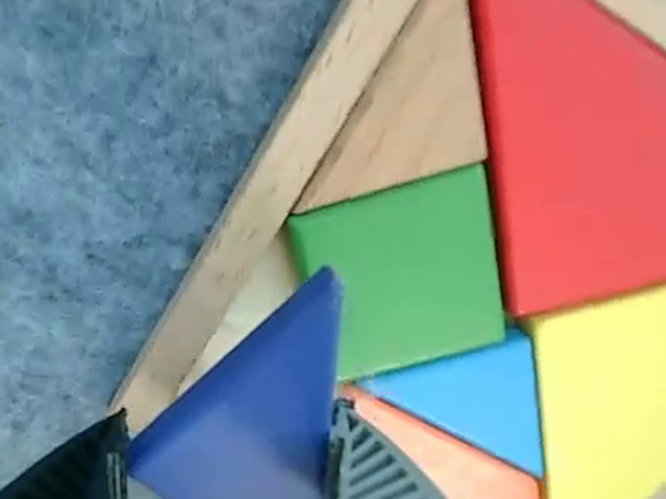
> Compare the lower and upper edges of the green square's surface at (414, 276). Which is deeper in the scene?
Lower.
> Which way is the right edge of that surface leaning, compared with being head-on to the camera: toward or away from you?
Away.
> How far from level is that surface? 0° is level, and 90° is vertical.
2°.
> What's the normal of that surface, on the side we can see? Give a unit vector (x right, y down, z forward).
[0.21, 0.25, -0.95]
